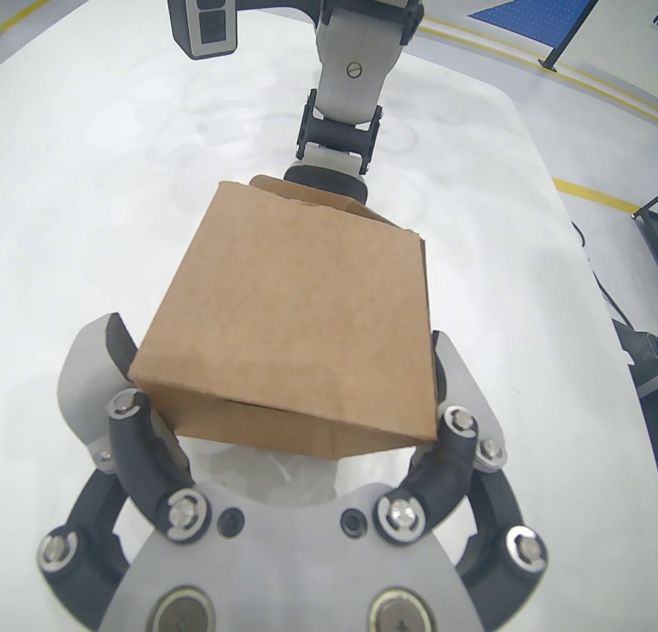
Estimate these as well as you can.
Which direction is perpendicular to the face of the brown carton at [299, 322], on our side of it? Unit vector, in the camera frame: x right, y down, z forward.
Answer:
x=0.29, y=-0.48, z=-0.83
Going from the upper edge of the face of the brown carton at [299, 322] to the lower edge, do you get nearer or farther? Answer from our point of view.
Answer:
Nearer
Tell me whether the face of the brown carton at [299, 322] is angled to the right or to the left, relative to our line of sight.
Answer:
Right
